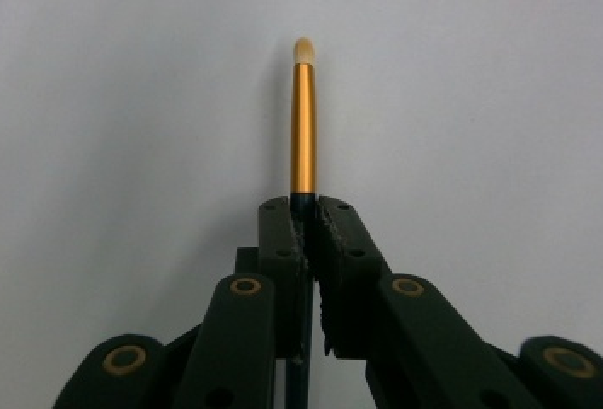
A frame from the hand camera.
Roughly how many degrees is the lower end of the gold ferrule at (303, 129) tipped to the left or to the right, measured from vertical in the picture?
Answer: To the left by 1°.
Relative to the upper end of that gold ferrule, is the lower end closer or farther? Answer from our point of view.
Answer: Closer.
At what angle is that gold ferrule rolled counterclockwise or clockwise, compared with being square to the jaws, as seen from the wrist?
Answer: Clockwise by 1°.
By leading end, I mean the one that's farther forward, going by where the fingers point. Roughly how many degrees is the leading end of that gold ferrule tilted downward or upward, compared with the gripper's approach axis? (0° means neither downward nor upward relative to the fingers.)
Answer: Upward by 69°.
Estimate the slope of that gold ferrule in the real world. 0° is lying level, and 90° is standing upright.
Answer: 4°.
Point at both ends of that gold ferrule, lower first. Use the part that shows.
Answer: (302, 191) and (304, 63)
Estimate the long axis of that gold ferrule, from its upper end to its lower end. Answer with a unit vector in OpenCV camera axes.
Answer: x=-0.01, y=1.00, z=-0.07
